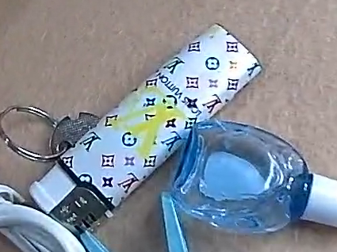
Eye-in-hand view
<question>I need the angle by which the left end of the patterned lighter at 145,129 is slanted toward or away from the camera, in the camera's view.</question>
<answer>8 deg toward the camera</answer>
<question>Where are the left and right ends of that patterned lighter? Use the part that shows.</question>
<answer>52,220 and 240,40</answer>
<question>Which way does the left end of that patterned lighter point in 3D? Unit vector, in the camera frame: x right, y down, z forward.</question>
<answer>(-0.71, 0.69, -0.16)</answer>
